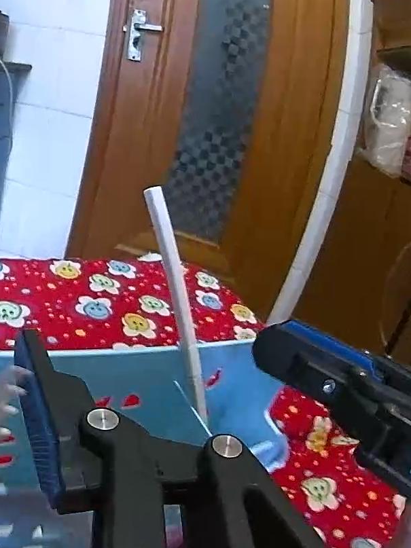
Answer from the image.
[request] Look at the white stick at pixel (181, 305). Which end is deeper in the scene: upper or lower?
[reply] Lower.
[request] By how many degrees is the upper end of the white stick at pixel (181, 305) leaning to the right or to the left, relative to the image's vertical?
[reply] Left by 13 degrees.
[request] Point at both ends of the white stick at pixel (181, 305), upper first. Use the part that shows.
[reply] (149, 188) and (202, 424)
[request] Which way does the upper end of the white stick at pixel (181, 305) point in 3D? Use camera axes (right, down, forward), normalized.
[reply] [-0.26, -0.96, -0.09]
